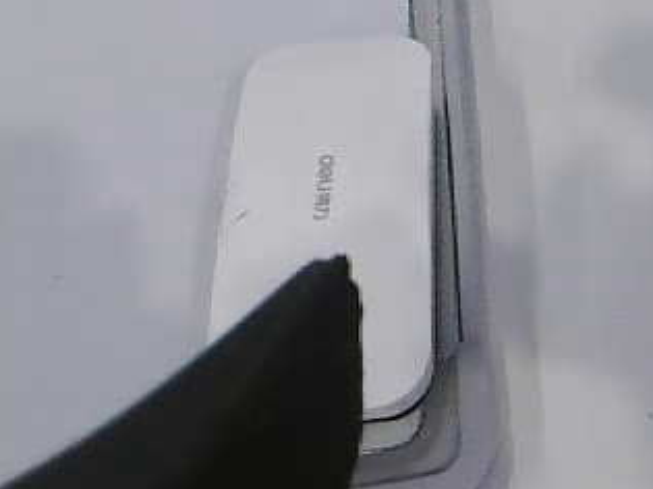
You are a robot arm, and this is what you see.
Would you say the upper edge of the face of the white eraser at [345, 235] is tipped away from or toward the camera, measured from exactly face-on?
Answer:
Away
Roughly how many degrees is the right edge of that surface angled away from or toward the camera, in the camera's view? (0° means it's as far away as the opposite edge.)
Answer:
Toward by 9°
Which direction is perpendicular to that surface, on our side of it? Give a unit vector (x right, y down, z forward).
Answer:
[-0.16, -0.45, -0.88]
